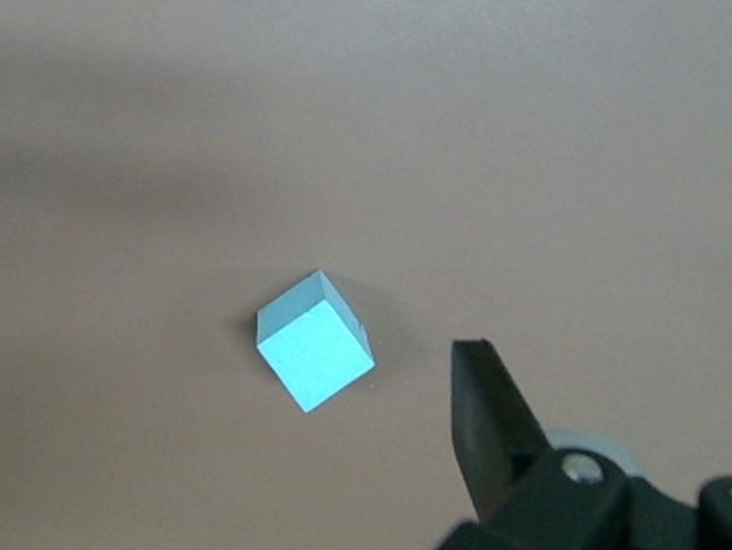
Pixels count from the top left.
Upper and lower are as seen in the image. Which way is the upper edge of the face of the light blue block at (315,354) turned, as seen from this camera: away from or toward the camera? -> Toward.
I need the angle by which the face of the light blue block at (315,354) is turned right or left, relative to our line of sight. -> 1° right.
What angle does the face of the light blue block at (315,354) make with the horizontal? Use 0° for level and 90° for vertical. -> 1°.
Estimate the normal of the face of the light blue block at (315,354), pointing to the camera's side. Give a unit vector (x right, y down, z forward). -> [0.09, 0.33, -0.94]
